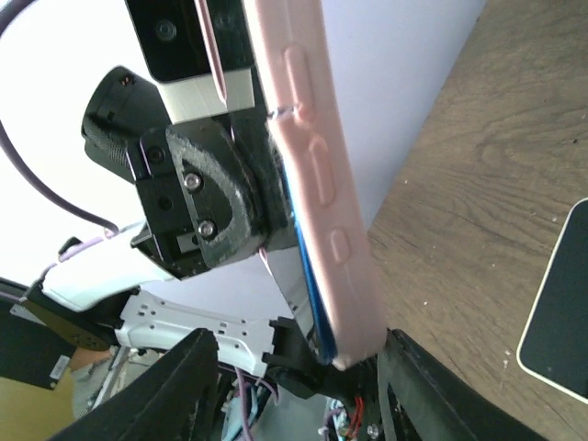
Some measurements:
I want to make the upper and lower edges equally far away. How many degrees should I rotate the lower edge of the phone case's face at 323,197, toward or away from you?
Turn it 15 degrees toward me.
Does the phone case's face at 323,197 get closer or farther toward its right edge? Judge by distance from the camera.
Farther.
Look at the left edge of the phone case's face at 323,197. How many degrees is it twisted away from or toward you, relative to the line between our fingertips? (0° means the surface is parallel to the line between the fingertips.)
18 degrees toward.
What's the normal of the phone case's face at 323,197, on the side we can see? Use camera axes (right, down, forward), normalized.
x=0.31, y=0.29, z=-0.91
